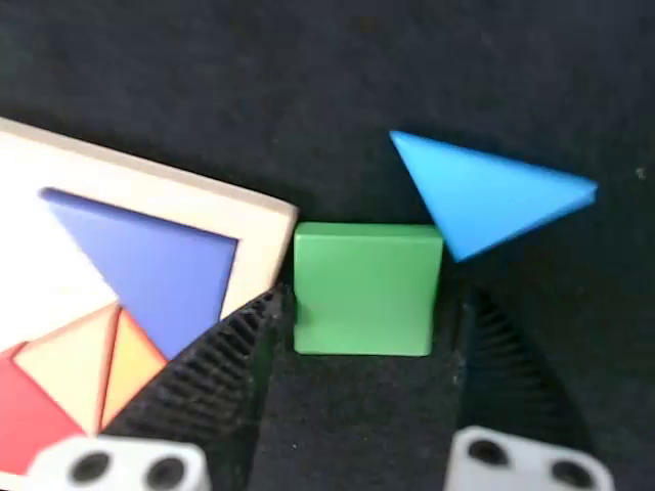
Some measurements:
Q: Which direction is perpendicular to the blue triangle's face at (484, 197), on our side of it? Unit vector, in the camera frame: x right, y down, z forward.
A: x=-0.05, y=0.35, z=-0.93
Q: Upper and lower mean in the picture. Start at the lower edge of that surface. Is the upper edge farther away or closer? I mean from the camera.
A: closer
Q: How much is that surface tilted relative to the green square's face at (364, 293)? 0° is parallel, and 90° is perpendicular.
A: 4 degrees
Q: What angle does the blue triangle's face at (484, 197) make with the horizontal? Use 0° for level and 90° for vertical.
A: 5 degrees
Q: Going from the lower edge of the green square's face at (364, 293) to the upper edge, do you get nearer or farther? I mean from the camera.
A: nearer
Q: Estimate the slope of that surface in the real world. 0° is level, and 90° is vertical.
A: 1 degree
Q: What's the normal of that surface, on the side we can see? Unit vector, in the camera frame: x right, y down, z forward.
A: x=-0.03, y=0.41, z=-0.91
